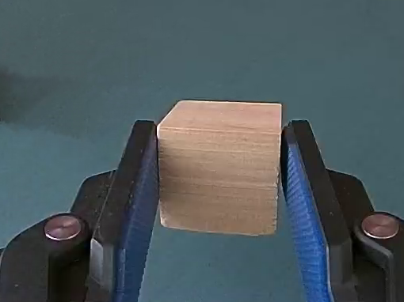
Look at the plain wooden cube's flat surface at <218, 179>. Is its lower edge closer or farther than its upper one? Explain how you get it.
Normal (right, down, forward): x=-0.18, y=0.53, z=-0.83
Result: farther
